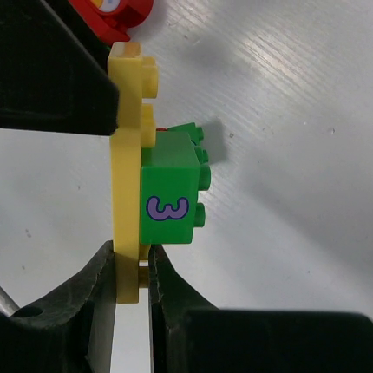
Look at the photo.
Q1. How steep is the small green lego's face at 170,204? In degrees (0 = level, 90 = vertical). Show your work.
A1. Normal (right, down, forward): [0.07, 0.41, -0.91]
Up: [-0.33, 0.13, -0.94]
Result: 28 deg

